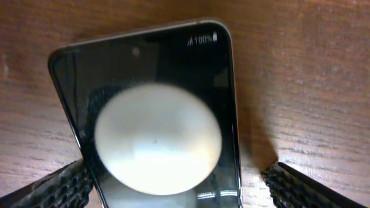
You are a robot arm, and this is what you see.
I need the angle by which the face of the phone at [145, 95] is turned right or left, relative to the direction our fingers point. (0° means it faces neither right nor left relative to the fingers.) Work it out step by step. Normal (right, down, forward): [-0.01, 0.17, -0.99]
Fingers: [0.01, -0.44, 0.90]
Result: 1 degree left.
